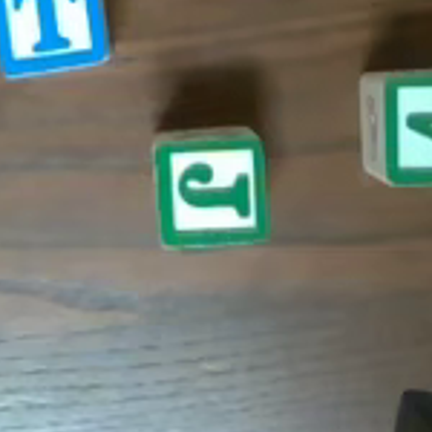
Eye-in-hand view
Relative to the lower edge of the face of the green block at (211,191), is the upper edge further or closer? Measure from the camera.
closer
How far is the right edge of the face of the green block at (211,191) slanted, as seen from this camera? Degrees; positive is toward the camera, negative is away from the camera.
-3
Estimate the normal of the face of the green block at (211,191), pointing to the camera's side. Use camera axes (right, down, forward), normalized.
x=0.06, y=0.17, z=-0.98
